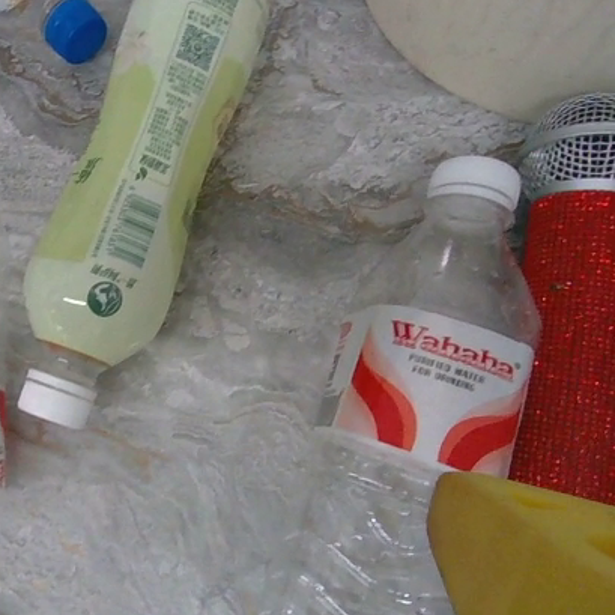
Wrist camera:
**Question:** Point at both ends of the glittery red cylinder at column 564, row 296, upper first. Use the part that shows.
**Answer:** column 563, row 98 and column 564, row 495

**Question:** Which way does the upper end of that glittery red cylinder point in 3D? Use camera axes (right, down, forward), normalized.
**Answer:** (0.10, -0.97, 0.21)

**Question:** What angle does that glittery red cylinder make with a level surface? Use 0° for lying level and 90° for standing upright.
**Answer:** 2 degrees

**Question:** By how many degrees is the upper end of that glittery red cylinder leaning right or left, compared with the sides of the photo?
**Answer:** 0 degrees

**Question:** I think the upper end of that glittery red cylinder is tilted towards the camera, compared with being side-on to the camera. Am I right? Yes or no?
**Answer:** no

